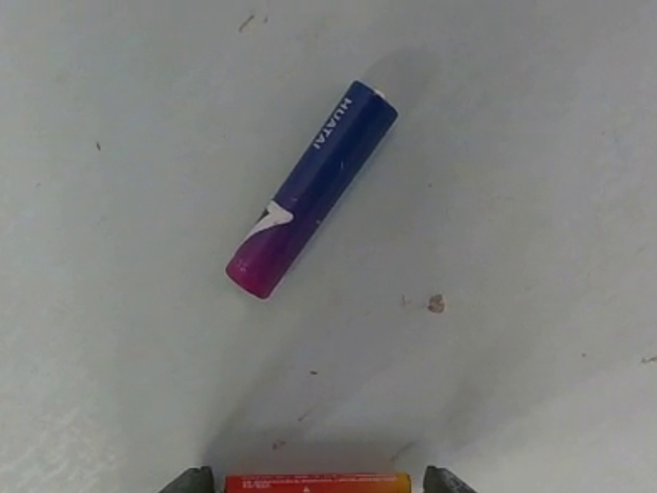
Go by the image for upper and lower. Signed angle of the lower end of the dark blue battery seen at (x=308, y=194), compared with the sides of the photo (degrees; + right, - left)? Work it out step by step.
Ends: lower (x=244, y=289); upper (x=378, y=92)
Result: -34
